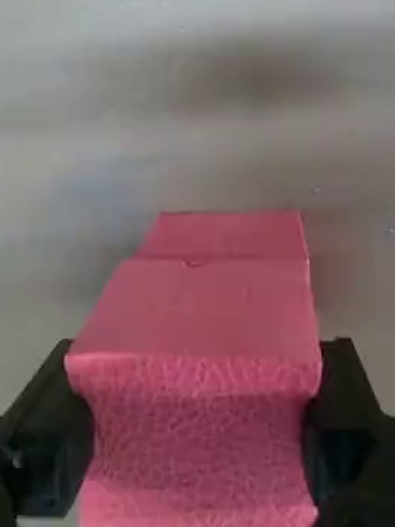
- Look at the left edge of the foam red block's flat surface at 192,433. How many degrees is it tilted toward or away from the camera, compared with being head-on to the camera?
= Away by 9°
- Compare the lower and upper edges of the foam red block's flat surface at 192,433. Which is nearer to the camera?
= Upper
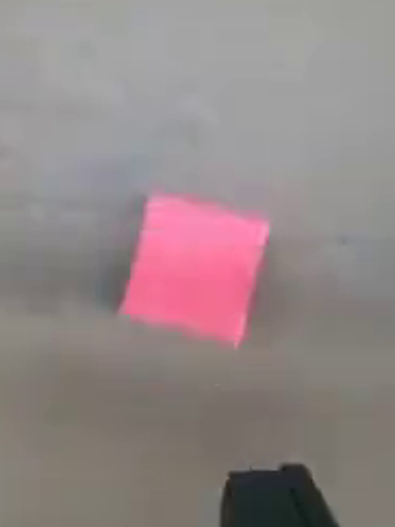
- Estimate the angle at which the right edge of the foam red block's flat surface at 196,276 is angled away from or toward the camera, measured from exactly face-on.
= Away by 2°
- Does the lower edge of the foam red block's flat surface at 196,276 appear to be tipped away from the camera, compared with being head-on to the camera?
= Yep
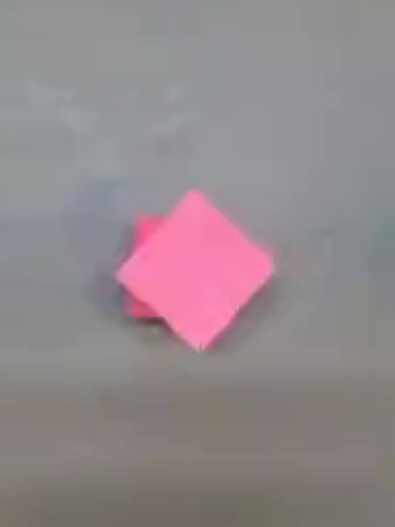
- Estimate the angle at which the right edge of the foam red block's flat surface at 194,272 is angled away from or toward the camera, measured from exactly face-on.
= Away by 5°
